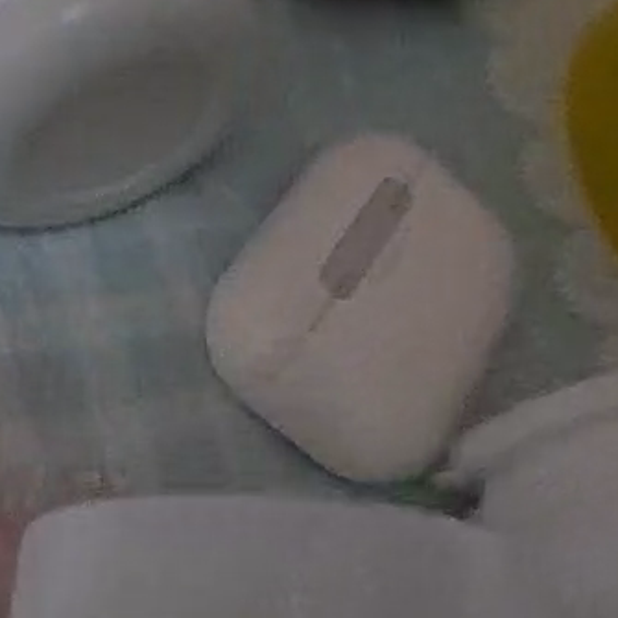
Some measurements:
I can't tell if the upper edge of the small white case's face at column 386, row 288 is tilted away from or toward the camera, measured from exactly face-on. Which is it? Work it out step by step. Normal (right, down, forward): (0.37, -0.31, -0.87)
Result: away
